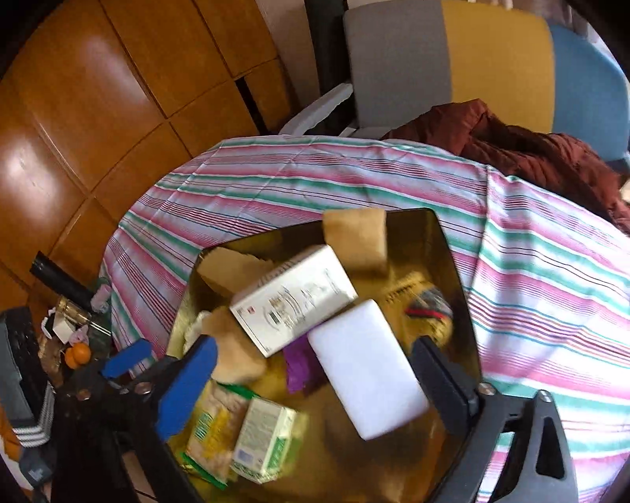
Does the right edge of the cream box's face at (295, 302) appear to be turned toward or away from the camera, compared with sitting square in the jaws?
Away from the camera
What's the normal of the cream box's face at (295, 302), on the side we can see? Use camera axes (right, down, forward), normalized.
[0.23, -0.05, -0.97]
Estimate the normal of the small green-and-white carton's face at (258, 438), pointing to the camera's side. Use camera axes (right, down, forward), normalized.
[-0.29, -0.62, -0.73]
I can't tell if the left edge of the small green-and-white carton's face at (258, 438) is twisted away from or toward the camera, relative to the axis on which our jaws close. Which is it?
Away from the camera
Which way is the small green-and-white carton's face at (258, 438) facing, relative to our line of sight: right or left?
Left
